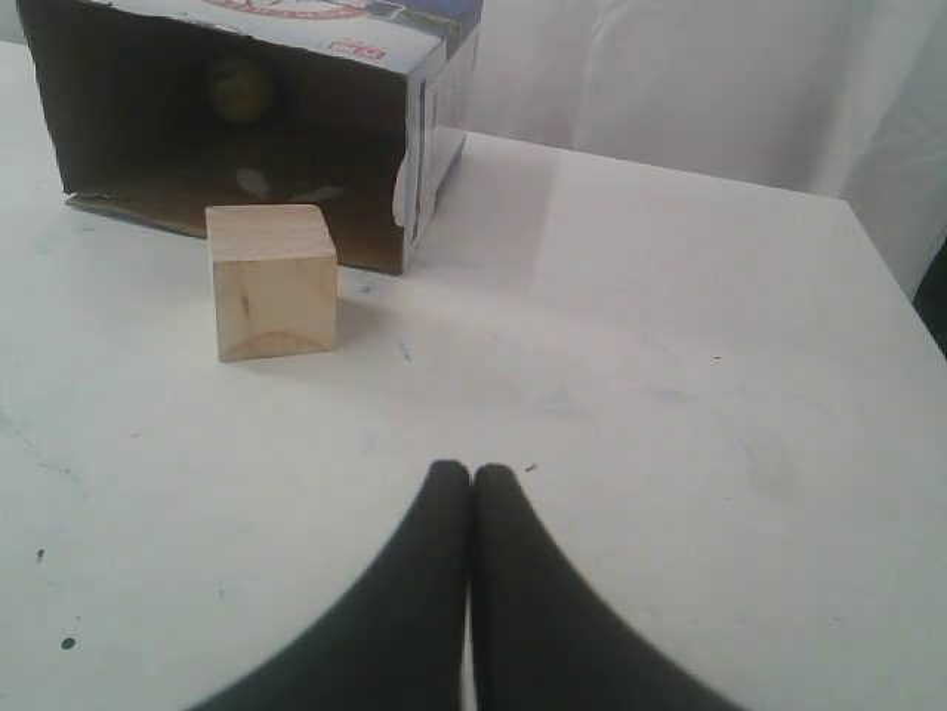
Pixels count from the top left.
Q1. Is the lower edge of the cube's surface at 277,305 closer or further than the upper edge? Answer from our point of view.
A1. Further

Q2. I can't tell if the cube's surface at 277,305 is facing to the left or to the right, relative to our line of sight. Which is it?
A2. To the right

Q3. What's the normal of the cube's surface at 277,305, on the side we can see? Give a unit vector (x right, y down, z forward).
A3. (0.33, 0.60, -0.73)

